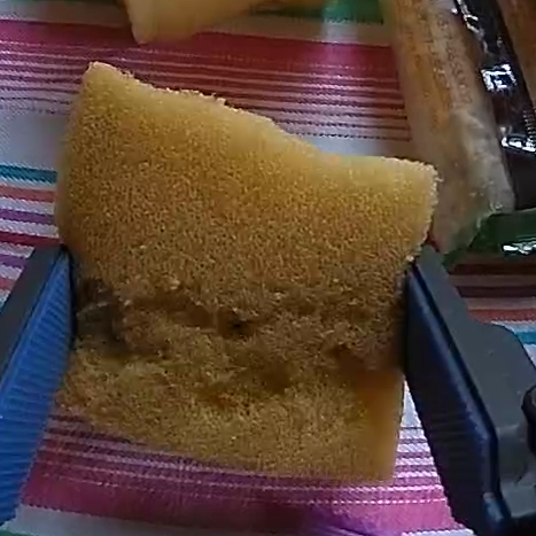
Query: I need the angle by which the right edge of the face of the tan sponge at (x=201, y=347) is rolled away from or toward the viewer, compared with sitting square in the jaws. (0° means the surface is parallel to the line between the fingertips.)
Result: toward by 6 degrees
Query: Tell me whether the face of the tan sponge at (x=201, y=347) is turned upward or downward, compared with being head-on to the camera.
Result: down
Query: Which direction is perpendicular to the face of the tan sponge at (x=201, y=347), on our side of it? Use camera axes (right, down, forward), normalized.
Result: x=-0.06, y=0.14, z=-0.99
